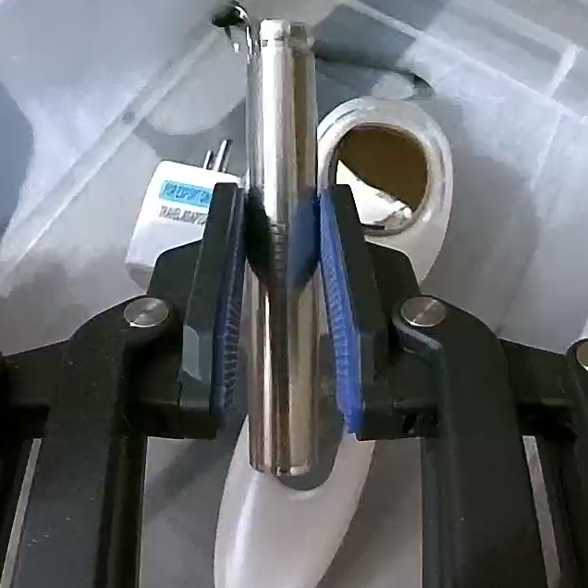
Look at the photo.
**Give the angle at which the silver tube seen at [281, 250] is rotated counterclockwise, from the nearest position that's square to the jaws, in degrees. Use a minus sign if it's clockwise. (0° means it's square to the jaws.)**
-1

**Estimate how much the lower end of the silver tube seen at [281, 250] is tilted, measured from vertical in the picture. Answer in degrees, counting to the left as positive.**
1

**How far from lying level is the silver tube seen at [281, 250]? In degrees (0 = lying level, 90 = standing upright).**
20°

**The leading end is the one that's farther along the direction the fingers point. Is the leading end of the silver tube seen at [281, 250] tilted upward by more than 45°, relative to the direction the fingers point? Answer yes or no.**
Yes

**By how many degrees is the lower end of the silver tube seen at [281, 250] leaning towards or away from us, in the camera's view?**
Away from us by 4°

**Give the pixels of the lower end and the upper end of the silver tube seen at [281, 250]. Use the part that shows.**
[275, 475] and [286, 20]

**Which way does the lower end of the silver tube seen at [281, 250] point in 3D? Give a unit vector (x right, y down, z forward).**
x=-0.02, y=0.99, z=0.14

